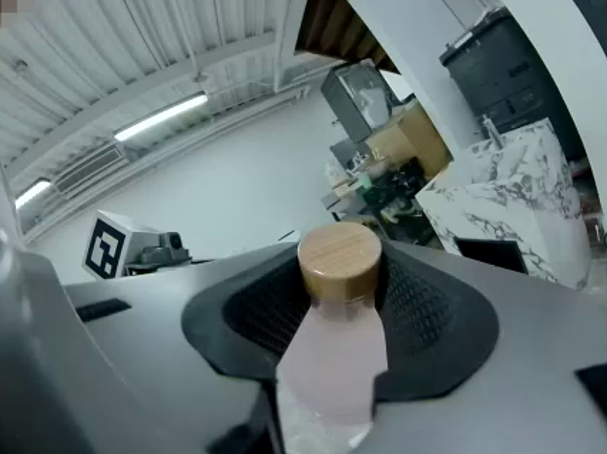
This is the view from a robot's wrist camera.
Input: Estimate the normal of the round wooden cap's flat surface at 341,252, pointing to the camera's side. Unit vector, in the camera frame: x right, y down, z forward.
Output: [-0.15, -0.59, -0.79]
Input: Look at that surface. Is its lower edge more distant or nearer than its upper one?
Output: nearer
